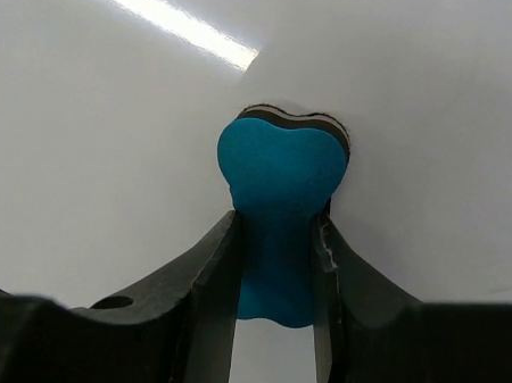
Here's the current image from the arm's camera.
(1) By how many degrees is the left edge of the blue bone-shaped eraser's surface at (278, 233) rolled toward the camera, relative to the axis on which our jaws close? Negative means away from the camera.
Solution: -2
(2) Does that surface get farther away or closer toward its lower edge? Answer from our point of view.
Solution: Farther away
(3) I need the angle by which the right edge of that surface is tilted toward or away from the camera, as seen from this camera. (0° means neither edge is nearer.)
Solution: 5° toward
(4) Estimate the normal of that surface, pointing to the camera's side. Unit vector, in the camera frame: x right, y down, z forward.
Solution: [-0.12, 0.44, -0.89]
